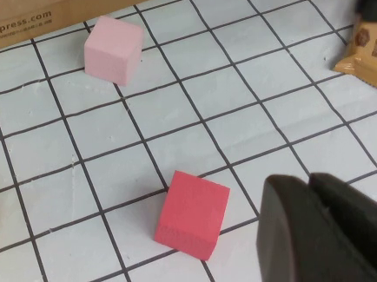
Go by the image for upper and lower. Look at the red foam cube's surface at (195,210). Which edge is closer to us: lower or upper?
the lower edge
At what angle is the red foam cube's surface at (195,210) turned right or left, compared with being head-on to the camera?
right by 6 degrees
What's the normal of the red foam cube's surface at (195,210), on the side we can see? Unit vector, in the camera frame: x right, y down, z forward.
[0.08, -0.43, -0.90]
